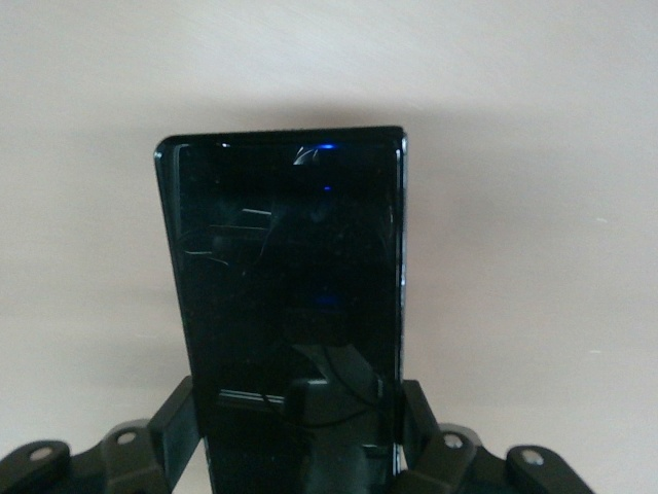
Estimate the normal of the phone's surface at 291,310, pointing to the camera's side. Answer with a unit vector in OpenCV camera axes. [-0.08, 0.30, -0.95]
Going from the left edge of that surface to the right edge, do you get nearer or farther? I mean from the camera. nearer
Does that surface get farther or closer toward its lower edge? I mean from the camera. farther
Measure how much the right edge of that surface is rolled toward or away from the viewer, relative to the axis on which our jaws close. 5 degrees toward
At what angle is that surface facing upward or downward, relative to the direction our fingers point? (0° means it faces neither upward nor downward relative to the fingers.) 11 degrees down
